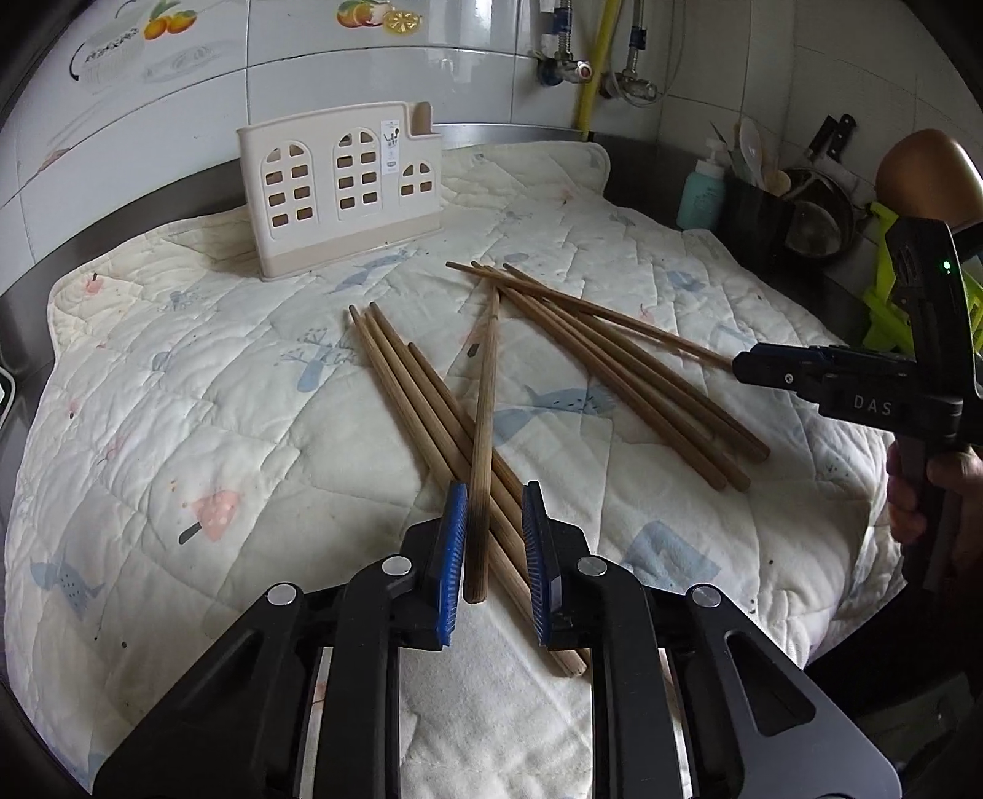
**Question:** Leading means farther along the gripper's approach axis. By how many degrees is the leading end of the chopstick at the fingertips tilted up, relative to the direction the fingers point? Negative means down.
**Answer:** 27

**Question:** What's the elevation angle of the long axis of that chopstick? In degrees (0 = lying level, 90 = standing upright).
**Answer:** 2 degrees

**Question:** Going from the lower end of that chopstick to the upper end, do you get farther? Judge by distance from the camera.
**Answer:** yep

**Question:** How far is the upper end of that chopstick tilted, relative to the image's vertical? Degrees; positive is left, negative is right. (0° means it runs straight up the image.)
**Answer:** -4

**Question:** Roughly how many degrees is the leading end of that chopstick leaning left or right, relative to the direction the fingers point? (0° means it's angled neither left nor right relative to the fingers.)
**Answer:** 2 degrees right

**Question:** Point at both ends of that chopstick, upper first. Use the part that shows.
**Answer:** (495,285) and (472,603)

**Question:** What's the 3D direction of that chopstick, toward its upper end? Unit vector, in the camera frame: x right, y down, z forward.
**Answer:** x=0.04, y=-0.68, z=0.74

